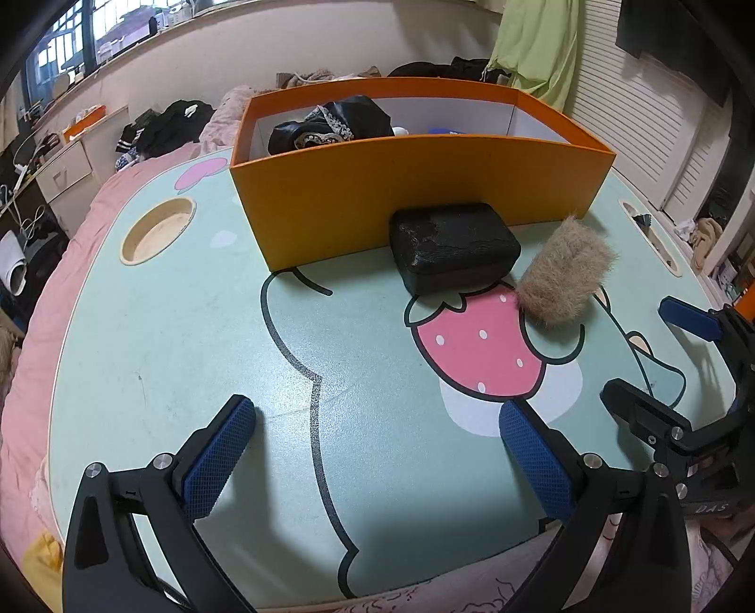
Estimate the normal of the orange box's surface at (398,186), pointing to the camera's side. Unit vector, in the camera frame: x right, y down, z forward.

x=0.27, y=0.83, z=-0.49

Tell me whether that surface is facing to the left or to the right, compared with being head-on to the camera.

to the right

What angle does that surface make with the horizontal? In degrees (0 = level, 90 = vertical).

85 degrees

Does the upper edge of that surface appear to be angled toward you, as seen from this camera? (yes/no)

yes

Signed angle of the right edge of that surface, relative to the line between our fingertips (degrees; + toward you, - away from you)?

-16

